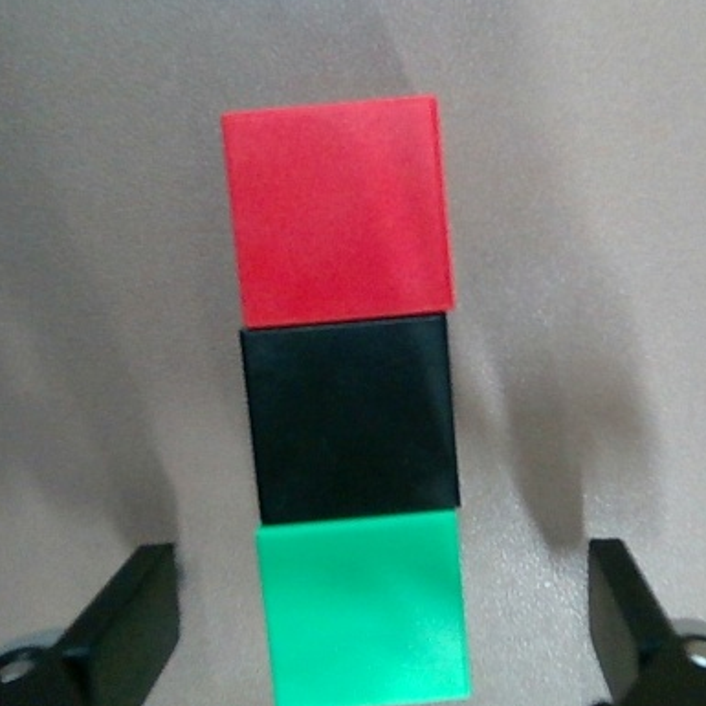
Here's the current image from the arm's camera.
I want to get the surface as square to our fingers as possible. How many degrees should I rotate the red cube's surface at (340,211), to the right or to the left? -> Turn it to the left by 3°.
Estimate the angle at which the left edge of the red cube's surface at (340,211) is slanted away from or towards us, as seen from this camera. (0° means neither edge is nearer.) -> Away from us by 4°.
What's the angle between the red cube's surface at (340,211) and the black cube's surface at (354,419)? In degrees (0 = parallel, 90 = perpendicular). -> 2°.
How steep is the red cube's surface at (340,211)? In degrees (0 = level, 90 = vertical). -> 1°.
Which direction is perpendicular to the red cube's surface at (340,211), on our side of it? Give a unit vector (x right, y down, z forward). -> (-0.05, 0.18, -0.98)
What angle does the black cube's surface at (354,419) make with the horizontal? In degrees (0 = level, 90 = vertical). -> 2°.
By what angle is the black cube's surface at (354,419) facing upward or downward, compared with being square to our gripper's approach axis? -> Downward by 1°.
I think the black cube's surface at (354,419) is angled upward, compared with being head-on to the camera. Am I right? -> No.
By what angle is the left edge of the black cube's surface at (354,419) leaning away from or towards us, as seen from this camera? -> Away from us by 3°.
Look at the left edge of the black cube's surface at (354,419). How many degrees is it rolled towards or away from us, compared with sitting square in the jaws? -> Towards us by 2°.
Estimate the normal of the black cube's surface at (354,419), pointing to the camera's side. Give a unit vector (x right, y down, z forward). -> (-0.06, 0.21, -0.98)
